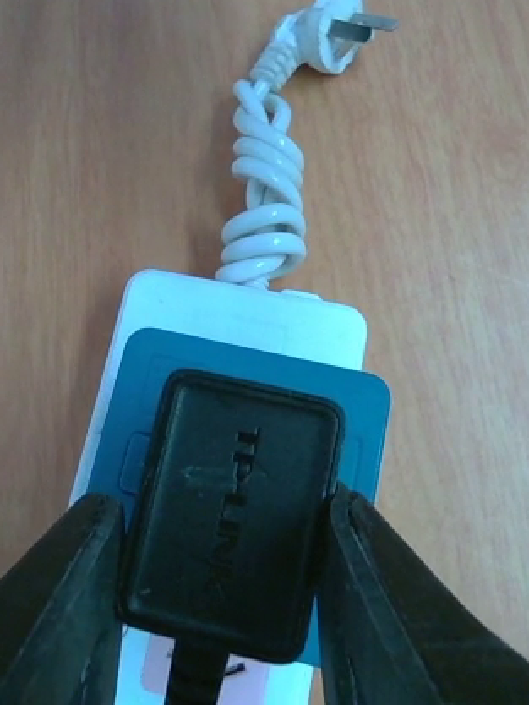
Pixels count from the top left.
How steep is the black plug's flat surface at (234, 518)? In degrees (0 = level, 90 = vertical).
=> 2°
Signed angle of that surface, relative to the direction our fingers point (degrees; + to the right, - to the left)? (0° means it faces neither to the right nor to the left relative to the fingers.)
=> -3
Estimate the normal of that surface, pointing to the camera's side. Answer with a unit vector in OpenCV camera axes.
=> [0.02, -0.25, -0.97]
